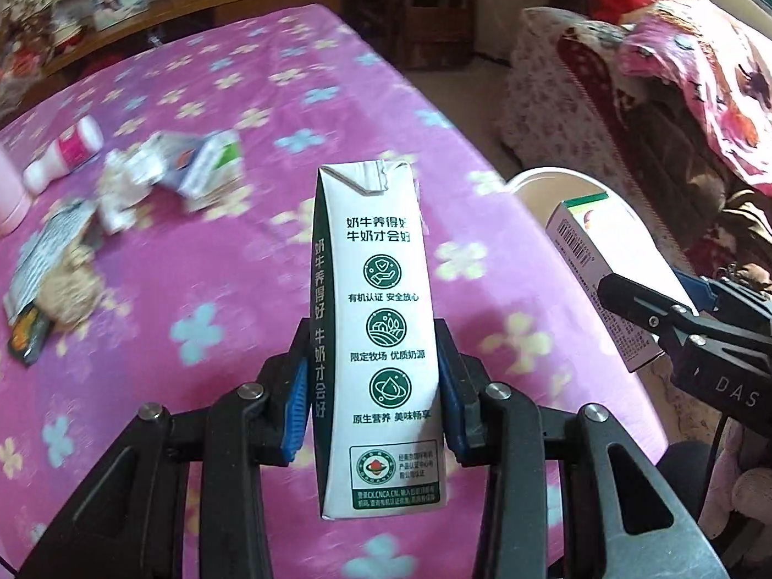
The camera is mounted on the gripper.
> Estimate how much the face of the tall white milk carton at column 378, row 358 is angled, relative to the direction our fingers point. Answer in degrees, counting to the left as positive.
-3
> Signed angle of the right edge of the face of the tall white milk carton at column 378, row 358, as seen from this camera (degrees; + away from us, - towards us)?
5
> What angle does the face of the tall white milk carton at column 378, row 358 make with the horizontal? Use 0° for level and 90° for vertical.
10°
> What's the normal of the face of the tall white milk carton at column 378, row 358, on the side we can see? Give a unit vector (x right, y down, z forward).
(0.10, -0.31, -0.95)
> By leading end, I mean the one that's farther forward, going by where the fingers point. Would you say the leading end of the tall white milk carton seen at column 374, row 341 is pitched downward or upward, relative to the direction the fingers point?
upward
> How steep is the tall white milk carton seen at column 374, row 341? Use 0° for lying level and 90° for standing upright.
10°
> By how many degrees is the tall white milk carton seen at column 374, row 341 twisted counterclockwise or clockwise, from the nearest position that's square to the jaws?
3° counterclockwise
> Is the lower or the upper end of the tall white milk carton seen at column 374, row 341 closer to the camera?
the lower end
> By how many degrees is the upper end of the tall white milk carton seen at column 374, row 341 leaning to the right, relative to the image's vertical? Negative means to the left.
-2
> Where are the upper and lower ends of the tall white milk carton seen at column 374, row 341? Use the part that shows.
column 366, row 161 and column 380, row 518
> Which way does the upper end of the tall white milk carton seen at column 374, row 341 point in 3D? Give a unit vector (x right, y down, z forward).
(-0.05, -0.95, 0.30)
